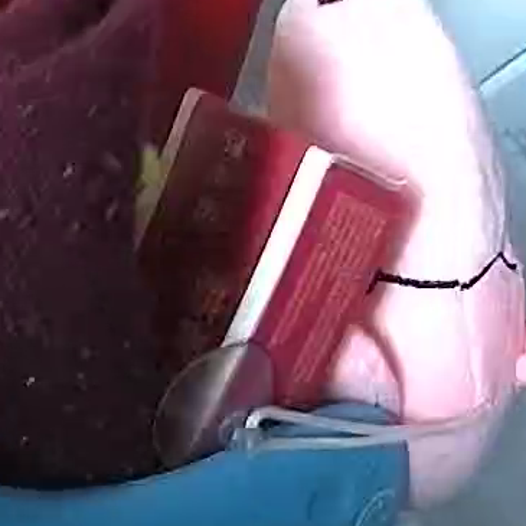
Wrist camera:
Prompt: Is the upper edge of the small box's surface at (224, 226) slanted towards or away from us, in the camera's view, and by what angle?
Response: 23° away

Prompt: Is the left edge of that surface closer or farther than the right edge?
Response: farther

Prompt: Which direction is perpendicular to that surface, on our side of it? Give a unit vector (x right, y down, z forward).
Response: (-0.22, -0.35, -0.91)

